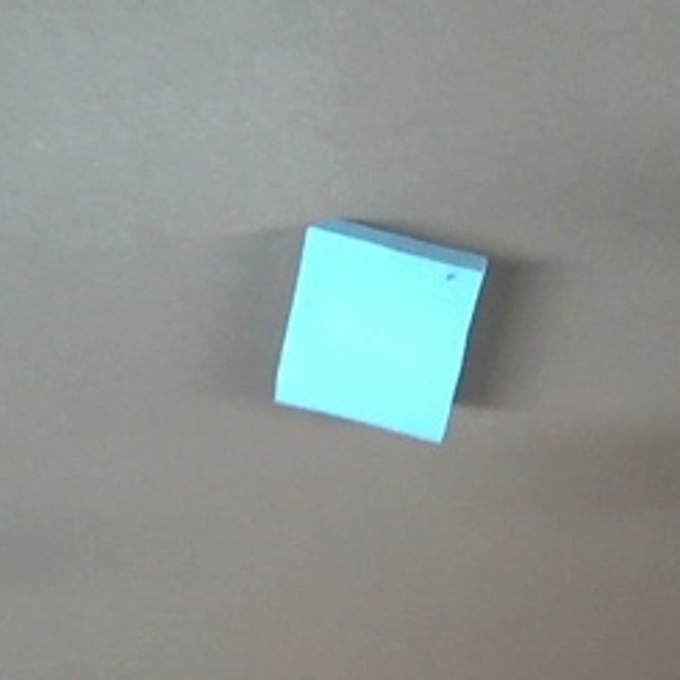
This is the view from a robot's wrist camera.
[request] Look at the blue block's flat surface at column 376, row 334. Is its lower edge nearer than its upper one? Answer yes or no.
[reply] No
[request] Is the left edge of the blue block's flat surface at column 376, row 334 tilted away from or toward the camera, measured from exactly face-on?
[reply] Away
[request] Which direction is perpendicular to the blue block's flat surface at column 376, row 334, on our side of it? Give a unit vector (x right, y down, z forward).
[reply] (-0.19, 0.17, -0.97)
